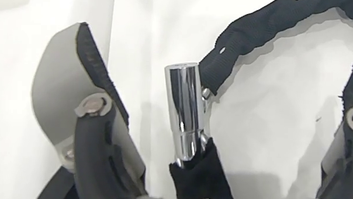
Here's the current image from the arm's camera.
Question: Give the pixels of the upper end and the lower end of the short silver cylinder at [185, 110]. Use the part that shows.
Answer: [178, 64] and [192, 160]

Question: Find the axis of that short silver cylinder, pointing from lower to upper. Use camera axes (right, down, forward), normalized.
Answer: x=-0.16, y=-0.96, z=-0.23

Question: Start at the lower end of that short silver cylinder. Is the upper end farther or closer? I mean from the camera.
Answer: closer

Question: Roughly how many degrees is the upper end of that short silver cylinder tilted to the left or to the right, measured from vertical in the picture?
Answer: 8 degrees left

